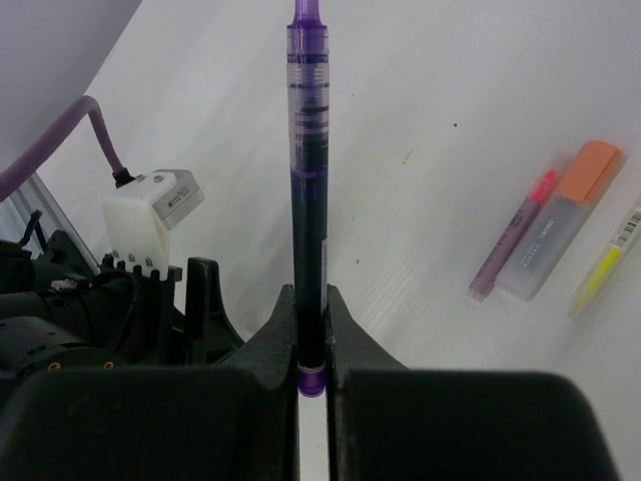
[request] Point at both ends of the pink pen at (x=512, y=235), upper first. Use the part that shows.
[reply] (x=555, y=168) and (x=472, y=296)
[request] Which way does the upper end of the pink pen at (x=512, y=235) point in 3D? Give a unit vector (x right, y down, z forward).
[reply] [0.53, -0.85, -0.05]
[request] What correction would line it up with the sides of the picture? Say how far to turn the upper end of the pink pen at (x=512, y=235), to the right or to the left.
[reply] Turn it 33° left.
